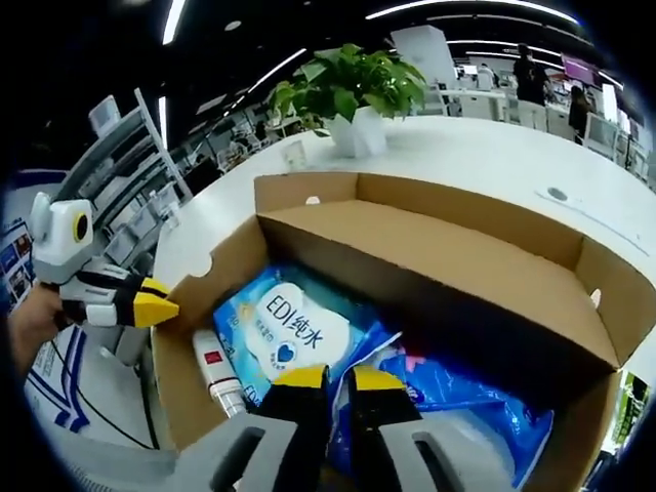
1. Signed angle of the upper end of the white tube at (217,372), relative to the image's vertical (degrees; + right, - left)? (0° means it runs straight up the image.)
-25
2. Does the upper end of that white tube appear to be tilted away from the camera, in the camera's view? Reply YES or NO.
YES
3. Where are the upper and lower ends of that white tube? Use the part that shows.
(200,329) and (238,413)
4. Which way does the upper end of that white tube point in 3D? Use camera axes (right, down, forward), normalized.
[-0.64, -0.30, 0.71]
